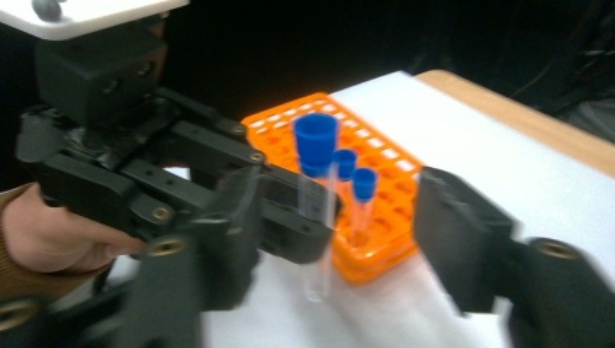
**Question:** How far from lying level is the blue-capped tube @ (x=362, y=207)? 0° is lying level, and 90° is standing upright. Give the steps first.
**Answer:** Ends: upper (x=365, y=168); lower (x=359, y=247)
Axis, lower to upper (right, down, forward): (-0.08, -0.68, -0.72)
Up: (-0.07, -0.74, -0.66)
Result: 85°

